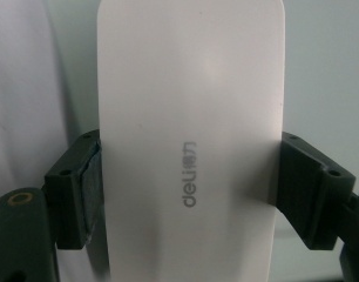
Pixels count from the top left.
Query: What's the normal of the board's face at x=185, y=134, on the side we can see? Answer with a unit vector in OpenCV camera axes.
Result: x=0.06, y=0.13, z=-0.99
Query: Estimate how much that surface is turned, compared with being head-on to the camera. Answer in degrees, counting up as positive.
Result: -6
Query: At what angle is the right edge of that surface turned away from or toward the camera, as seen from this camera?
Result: away by 5 deg
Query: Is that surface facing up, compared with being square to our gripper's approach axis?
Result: yes
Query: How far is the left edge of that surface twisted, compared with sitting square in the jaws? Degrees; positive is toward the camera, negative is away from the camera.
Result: 0
